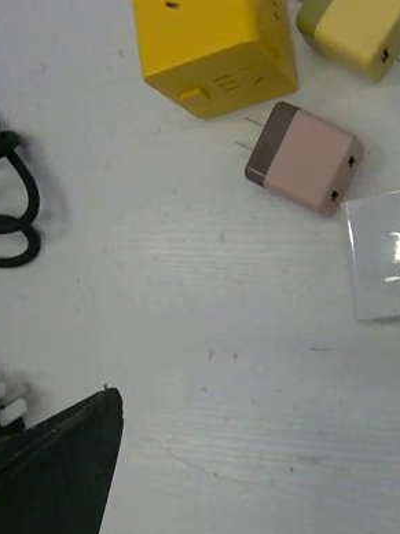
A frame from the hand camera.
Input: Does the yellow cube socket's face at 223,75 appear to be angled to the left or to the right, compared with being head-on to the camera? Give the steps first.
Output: Normal (right, down, forward): [0.11, 0.98, -0.17]
Result: right
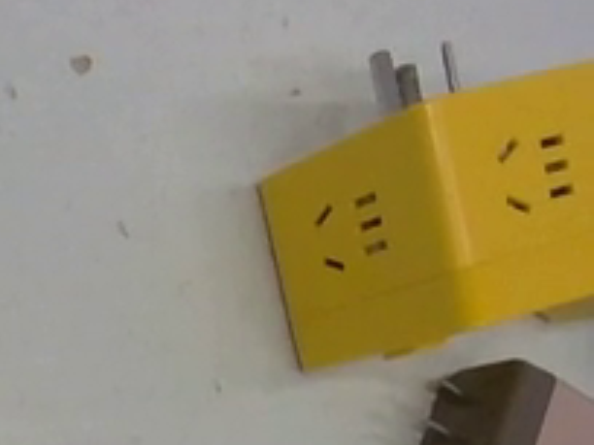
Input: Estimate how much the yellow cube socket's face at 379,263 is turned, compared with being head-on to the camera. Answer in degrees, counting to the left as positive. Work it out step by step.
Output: Normal (right, down, forward): [-0.69, 0.15, -0.70]
Result: 42
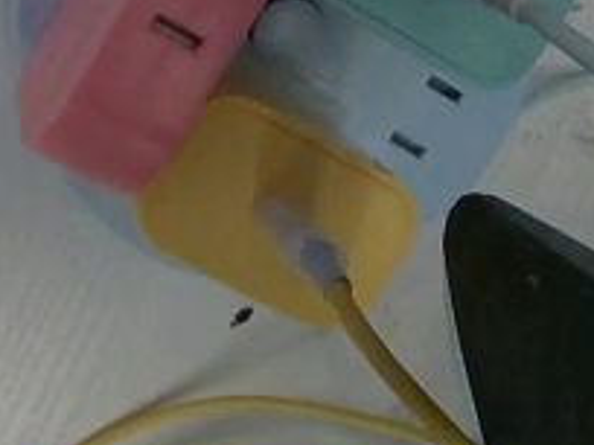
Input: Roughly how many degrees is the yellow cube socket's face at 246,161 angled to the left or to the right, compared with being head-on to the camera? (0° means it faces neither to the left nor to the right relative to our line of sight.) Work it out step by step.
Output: Normal (right, down, forward): [0.16, 0.33, -0.93]
Result: 7° right
